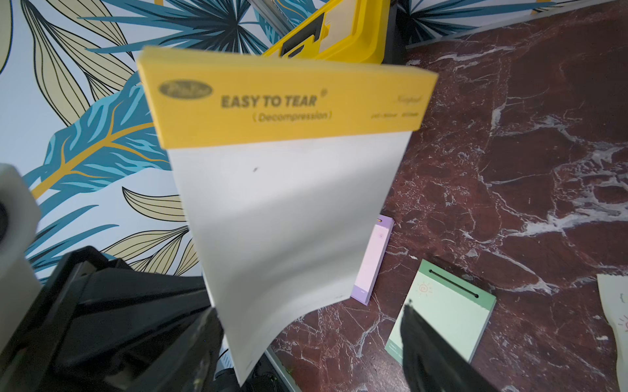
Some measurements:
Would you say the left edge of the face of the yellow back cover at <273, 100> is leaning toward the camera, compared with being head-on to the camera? yes
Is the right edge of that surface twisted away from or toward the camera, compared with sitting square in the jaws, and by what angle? 21 deg away
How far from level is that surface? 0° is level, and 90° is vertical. 85 deg
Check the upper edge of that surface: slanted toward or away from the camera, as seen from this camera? toward
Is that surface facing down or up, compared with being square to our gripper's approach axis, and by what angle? 12 deg down
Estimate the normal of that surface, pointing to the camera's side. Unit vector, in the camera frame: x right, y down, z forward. x=0.37, y=0.60, z=-0.71
